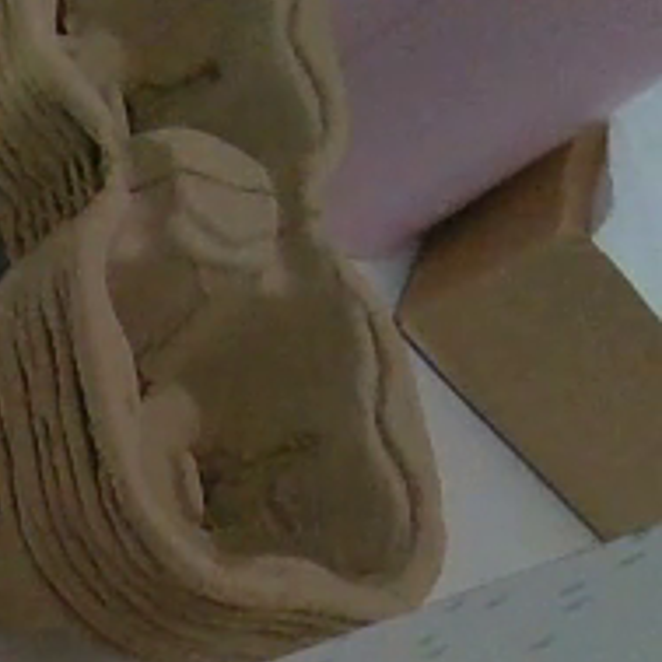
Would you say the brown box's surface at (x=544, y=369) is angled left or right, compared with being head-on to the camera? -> left
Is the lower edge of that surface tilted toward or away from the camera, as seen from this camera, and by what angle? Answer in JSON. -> {"direction": "away", "degrees": 36}
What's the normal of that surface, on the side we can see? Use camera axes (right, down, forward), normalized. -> x=-0.23, y=0.56, z=-0.80
